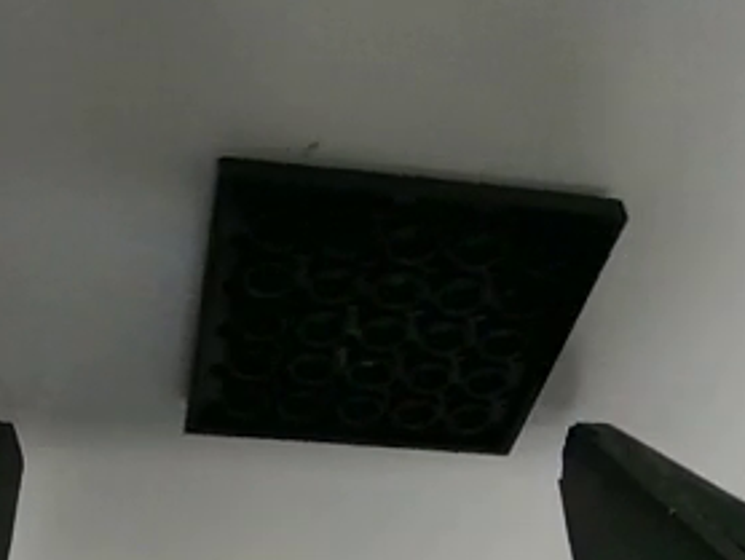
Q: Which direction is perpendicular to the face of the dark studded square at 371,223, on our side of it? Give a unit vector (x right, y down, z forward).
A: x=0.07, y=0.70, z=-0.71
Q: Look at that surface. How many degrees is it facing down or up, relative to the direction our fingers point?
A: 4° up
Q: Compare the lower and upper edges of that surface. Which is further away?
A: the lower edge
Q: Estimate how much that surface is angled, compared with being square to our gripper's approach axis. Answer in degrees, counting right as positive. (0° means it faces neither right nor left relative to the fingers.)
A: 1
